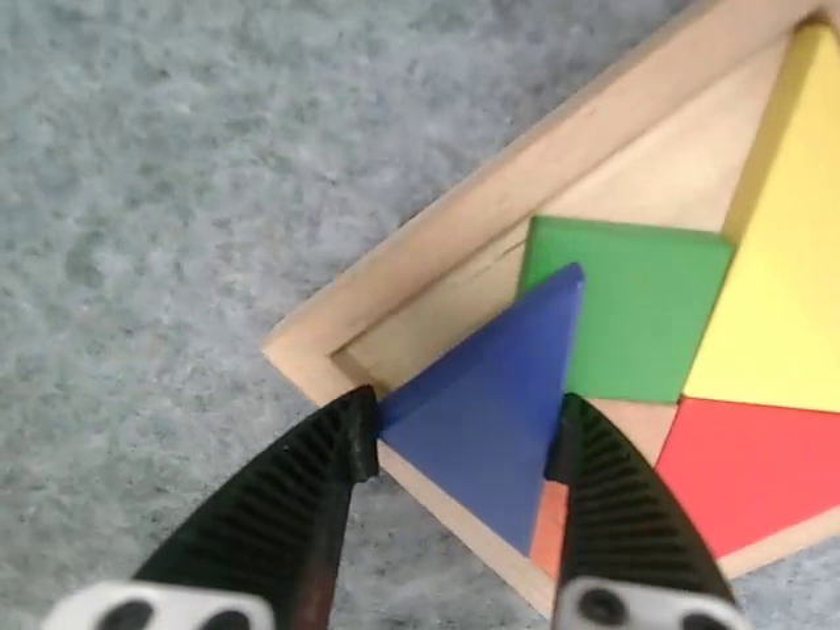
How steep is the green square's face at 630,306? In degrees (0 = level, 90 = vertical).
3°
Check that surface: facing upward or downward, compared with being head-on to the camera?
Down
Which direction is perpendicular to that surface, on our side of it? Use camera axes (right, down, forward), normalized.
(0.04, 0.54, -0.84)
